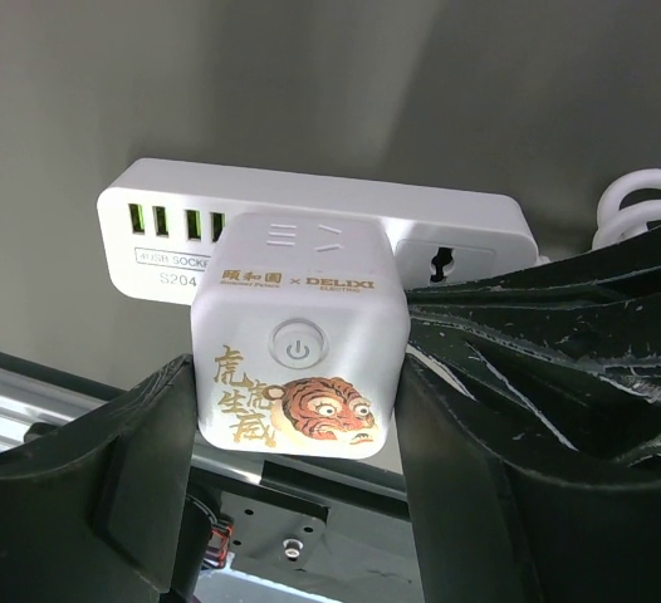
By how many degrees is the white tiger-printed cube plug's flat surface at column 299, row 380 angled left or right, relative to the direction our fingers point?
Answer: 1 degree left
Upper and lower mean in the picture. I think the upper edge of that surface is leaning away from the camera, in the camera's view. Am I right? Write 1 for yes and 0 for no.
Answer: 0
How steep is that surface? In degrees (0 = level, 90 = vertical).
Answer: 9 degrees
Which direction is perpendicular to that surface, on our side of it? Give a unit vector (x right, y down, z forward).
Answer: (0.03, 0.48, -0.88)
